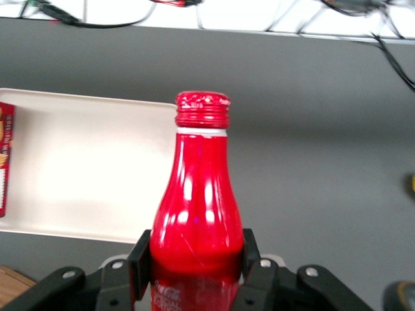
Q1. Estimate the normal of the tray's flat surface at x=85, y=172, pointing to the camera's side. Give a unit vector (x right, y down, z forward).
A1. [0.00, -0.01, -1.00]

